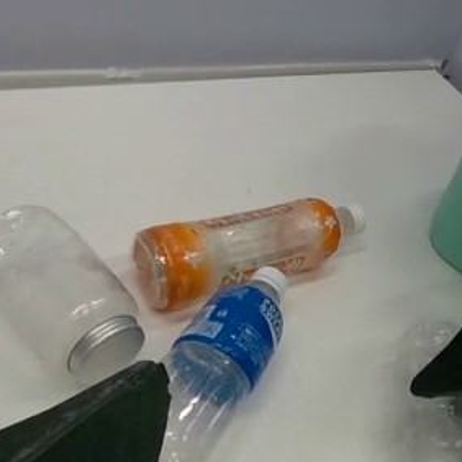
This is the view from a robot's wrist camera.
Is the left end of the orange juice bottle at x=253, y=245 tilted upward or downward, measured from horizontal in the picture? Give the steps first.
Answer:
Ends: left x=139, y=277; right x=363, y=215
Result: down
